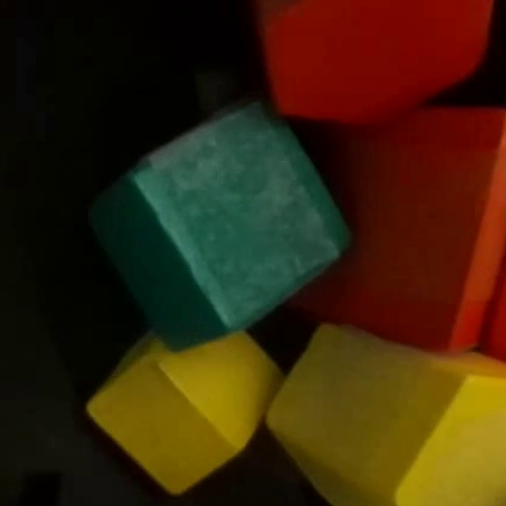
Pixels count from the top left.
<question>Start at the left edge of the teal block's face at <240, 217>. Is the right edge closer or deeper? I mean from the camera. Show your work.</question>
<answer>Normal (right, down, forward): x=0.49, y=-0.13, z=-0.86
Result: deeper</answer>
